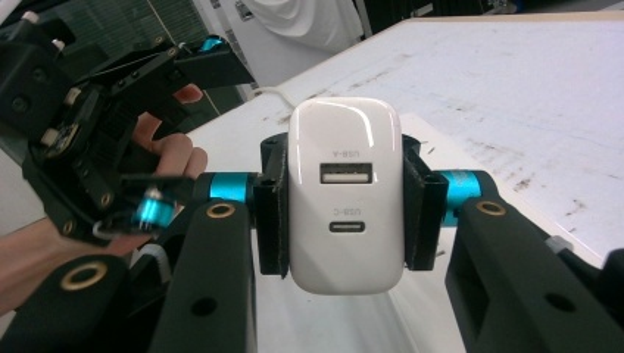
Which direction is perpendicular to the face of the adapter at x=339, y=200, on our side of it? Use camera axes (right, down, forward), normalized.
x=-0.06, y=-0.04, z=-1.00
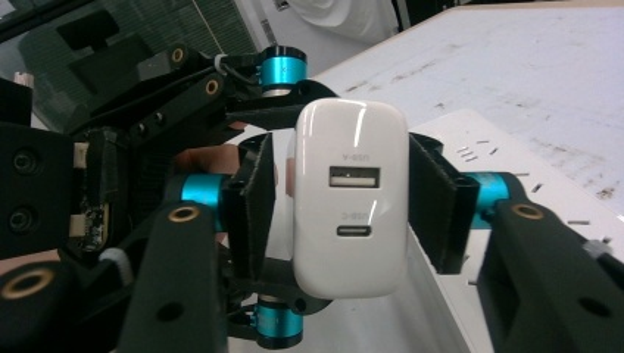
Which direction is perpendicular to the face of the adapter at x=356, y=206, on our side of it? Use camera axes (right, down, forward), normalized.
x=0.16, y=0.01, z=-0.99
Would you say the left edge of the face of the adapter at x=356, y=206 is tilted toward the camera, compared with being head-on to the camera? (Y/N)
Y
